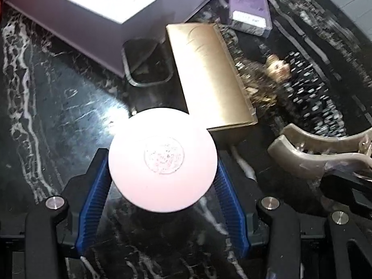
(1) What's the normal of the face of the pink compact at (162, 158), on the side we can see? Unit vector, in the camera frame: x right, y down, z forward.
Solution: x=0.14, y=-0.32, z=-0.94
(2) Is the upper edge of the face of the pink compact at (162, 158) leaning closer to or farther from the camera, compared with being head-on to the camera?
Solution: Farther
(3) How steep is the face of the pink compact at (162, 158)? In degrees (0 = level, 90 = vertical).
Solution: 6 degrees
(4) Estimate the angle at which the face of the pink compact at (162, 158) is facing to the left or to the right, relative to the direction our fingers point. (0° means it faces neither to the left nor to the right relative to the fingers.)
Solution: 2 degrees right
